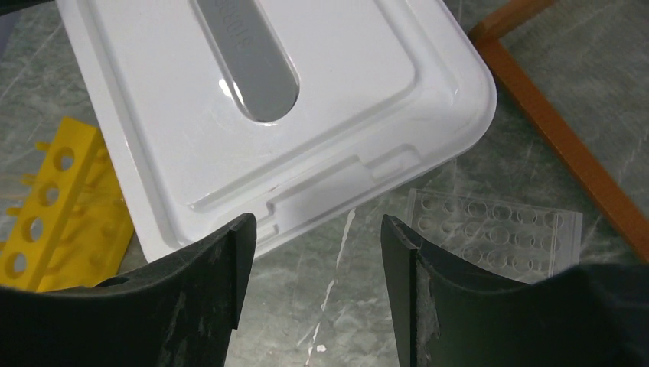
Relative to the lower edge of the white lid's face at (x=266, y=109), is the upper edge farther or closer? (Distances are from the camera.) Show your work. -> Normal (right, down, forward): (-0.19, -0.12, -0.97)
Result: farther
